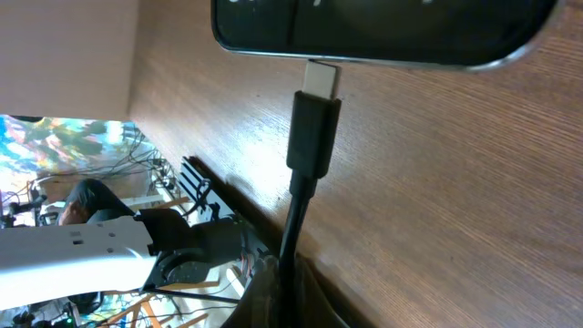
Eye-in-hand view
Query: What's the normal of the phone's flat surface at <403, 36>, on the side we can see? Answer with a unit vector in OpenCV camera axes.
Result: x=-0.63, y=0.23, z=-0.74
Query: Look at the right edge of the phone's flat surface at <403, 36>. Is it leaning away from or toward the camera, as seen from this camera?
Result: toward the camera
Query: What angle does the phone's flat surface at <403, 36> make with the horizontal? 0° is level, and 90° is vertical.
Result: 10°
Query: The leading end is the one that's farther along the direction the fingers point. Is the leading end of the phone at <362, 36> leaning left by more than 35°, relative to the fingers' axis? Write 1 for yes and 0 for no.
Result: 1
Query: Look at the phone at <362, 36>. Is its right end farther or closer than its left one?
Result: closer
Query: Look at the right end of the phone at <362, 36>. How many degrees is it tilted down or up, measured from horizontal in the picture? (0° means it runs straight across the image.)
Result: 1° down
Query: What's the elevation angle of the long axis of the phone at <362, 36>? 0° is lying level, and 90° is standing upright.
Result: 5°
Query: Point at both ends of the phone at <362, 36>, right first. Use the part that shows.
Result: <547, 40> and <213, 32>
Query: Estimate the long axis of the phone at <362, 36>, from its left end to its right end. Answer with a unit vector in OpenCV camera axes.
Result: x=0.78, y=0.27, z=-0.57
